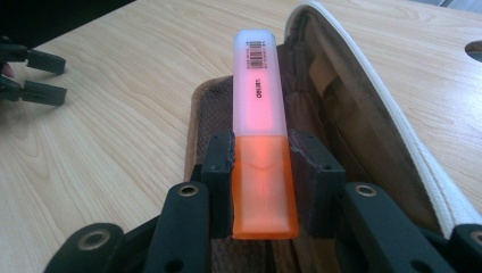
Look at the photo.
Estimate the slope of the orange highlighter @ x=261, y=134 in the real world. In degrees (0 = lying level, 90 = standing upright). 12 degrees
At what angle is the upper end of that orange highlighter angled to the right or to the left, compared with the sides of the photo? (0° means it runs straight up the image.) left by 3 degrees
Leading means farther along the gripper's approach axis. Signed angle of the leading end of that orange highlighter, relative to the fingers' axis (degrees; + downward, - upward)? -45
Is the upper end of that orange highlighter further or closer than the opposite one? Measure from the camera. further
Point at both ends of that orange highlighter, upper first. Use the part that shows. x=256, y=29 and x=266, y=239
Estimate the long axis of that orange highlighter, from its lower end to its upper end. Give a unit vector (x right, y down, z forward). x=0.00, y=-0.89, z=0.46
